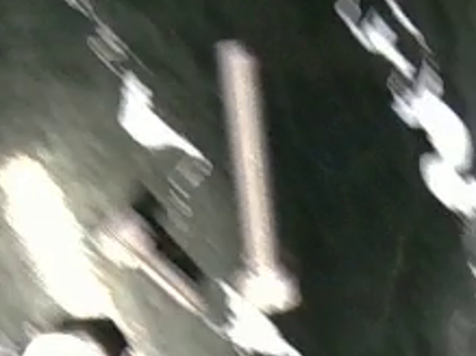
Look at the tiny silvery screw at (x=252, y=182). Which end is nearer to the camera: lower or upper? the upper end
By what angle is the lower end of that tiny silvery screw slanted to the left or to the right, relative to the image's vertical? to the right by 7°
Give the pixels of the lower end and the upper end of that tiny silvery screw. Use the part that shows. (x=268, y=313) and (x=235, y=41)
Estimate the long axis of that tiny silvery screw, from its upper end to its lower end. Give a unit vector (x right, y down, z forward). (0.11, 0.98, 0.16)
